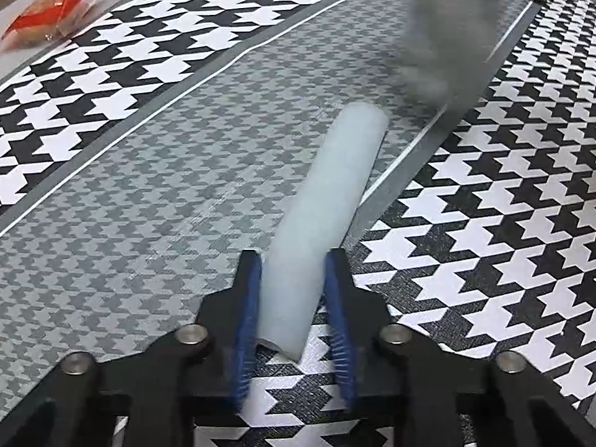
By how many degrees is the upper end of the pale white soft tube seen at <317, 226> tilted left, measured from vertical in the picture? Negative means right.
-24

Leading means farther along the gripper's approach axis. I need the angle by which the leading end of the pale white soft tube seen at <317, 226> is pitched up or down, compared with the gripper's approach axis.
up by 37 deg

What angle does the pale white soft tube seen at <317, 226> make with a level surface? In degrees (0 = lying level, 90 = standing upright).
1 deg

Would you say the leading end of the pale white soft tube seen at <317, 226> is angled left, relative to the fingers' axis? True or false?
false

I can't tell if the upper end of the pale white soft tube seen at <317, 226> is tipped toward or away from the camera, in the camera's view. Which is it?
away from the camera

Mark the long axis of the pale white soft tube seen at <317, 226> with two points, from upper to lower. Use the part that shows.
<369, 103> and <261, 347>

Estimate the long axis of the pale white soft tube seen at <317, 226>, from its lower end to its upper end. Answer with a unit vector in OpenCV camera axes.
x=0.38, y=-0.81, z=0.45

